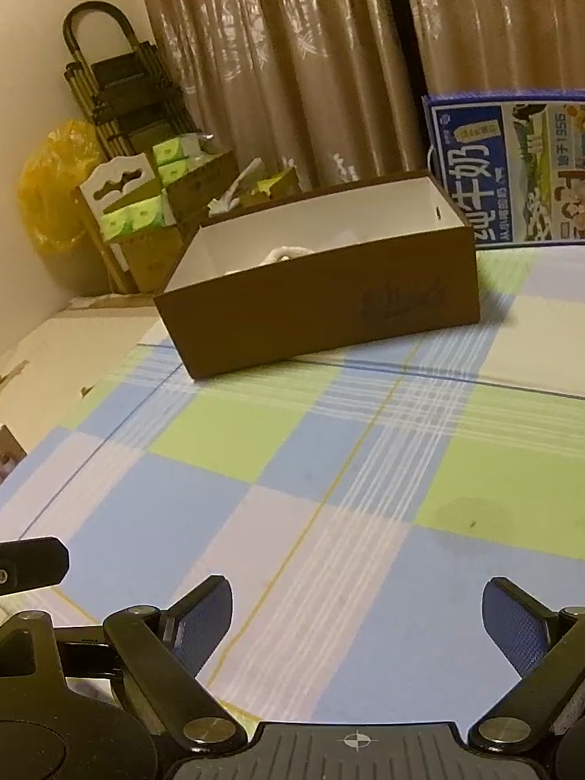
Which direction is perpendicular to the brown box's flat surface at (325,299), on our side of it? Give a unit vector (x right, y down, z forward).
x=-0.03, y=0.63, z=-0.77
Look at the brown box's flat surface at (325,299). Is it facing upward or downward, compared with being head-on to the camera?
Down.
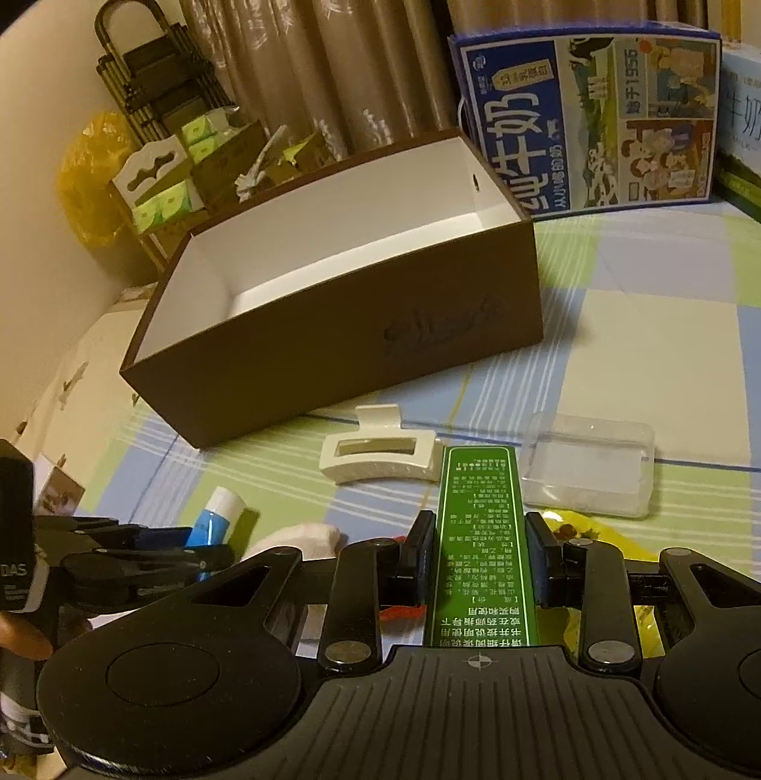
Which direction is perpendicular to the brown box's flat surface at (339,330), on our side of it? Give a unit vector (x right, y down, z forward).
x=0.10, y=0.74, z=-0.66
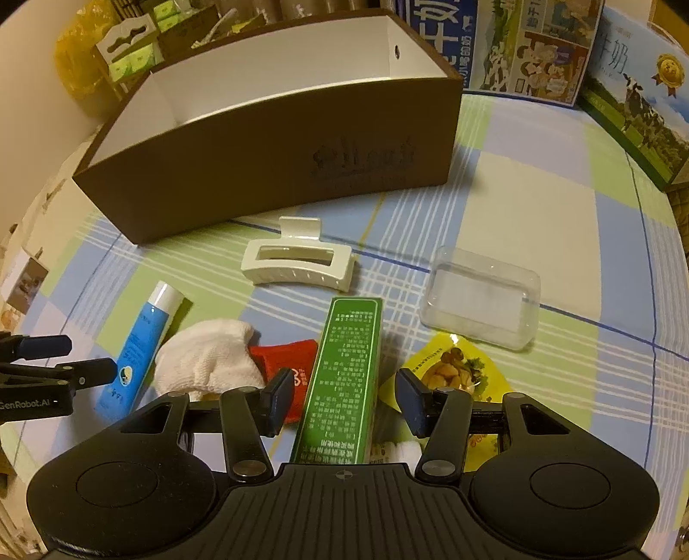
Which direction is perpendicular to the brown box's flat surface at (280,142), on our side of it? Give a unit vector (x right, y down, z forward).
x=0.12, y=0.87, z=-0.47
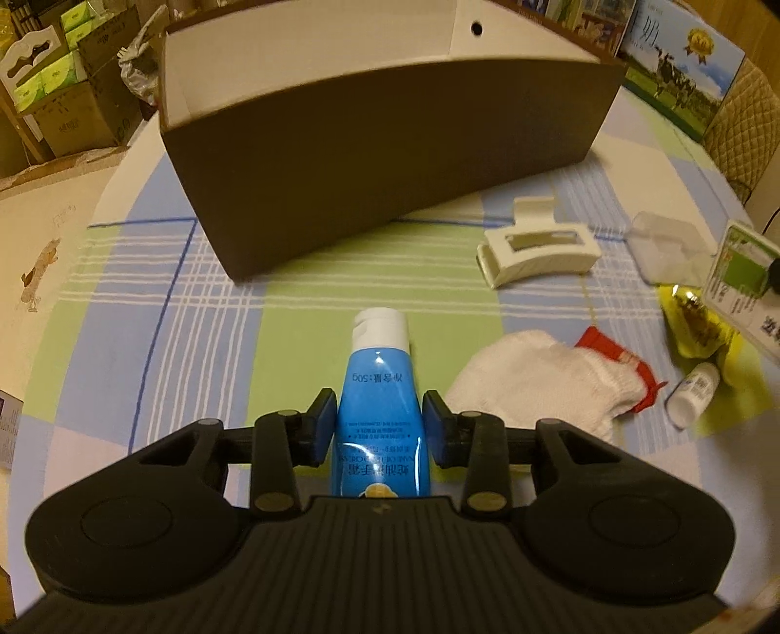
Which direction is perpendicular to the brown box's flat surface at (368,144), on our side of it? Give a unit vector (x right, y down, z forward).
x=0.47, y=0.81, z=-0.36
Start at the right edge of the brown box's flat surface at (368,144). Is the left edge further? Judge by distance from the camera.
No.
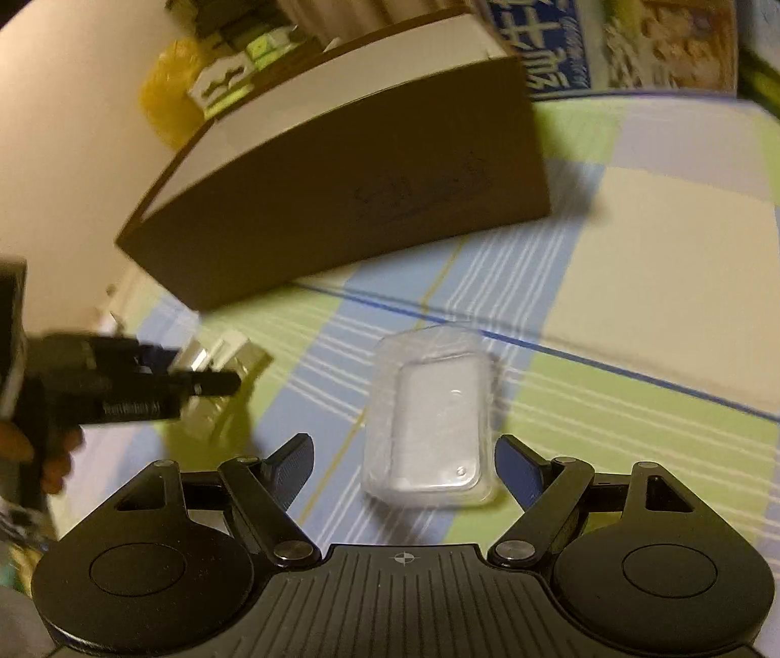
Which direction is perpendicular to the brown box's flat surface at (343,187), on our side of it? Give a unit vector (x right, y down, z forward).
x=-0.05, y=0.84, z=-0.54
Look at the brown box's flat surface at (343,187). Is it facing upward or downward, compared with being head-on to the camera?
Down.
